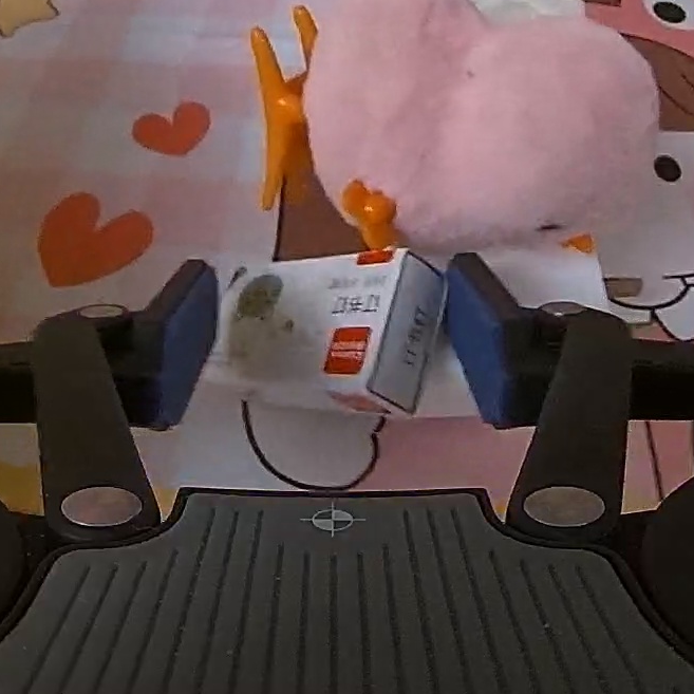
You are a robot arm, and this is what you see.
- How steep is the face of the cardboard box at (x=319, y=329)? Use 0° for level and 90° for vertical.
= 29 degrees
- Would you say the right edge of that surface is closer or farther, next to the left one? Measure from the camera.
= closer
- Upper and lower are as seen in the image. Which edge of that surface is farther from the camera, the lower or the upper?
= upper
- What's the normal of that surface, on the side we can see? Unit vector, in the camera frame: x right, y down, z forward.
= [-0.47, -0.33, -0.81]
